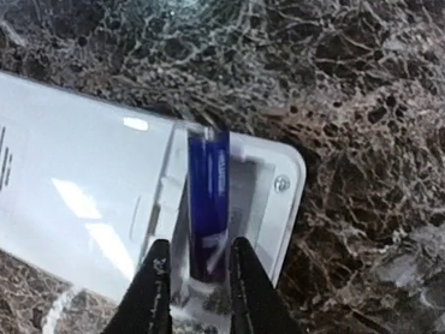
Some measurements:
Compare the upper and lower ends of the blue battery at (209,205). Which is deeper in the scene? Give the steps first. Ends: upper (209,127); lower (209,283)
Axis, lower to upper (right, down, forward): [0.00, -0.94, -0.33]
Result: lower
